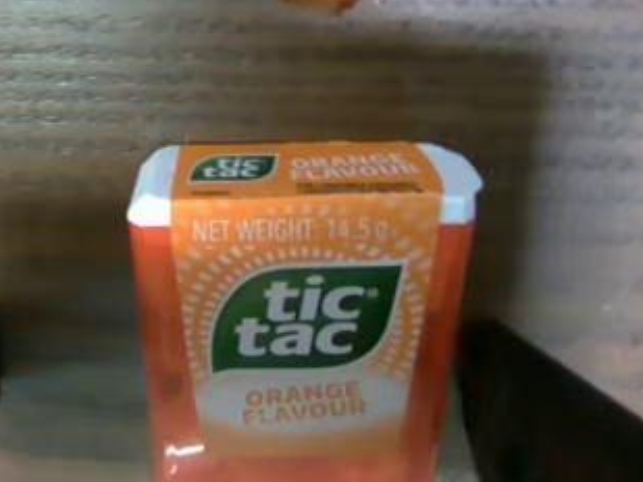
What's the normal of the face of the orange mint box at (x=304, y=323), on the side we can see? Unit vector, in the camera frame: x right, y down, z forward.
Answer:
(0.14, 0.53, -0.84)
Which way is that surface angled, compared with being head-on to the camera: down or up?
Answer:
Down.
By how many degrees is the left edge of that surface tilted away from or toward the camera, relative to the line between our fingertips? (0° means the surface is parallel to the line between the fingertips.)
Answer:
Toward by 4 deg.
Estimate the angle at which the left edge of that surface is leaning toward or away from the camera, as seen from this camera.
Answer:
Toward by 8 deg.
